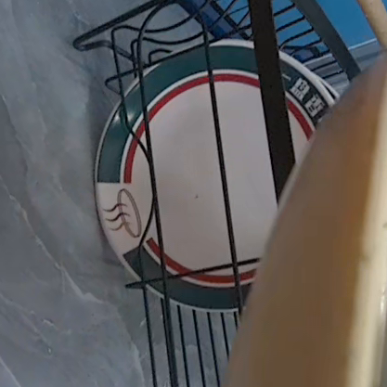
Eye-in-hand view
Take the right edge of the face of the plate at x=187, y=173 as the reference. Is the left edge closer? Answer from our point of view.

No.

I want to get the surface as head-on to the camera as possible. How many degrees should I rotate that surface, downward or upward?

Turn it 13 degrees down.

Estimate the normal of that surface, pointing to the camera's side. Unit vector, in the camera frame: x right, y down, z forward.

x=-0.16, y=-0.19, z=-0.97

